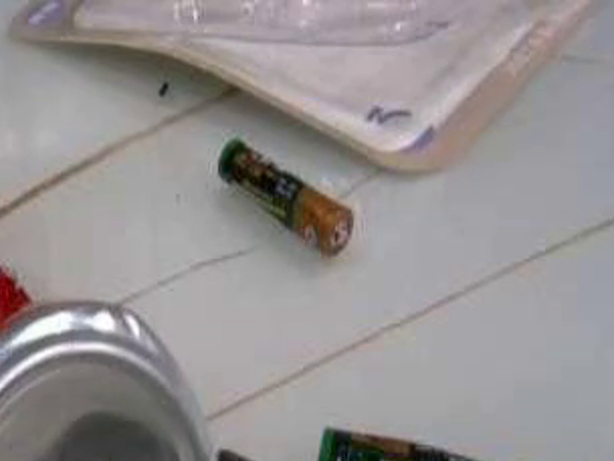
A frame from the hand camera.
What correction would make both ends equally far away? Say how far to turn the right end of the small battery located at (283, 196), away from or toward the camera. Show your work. Ends: right (347, 242); left (222, 152)
Axis, left to right (right, down, forward): (0.72, 0.46, -0.52)
Result: Turn it away from the camera by 34°.
